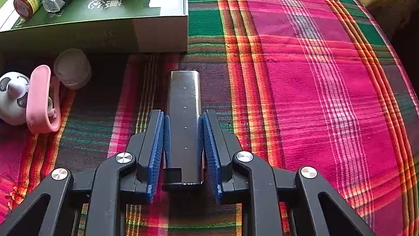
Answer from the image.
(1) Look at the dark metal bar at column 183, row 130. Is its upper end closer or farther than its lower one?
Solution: farther
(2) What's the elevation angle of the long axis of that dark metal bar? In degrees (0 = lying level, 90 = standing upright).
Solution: 1 degree
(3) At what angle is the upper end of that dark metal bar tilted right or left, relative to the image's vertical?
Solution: right by 1 degree
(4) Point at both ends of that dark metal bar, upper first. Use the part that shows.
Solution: column 184, row 70 and column 182, row 190
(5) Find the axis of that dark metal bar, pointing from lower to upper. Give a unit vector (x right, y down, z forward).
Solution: [-0.05, -0.90, 0.43]
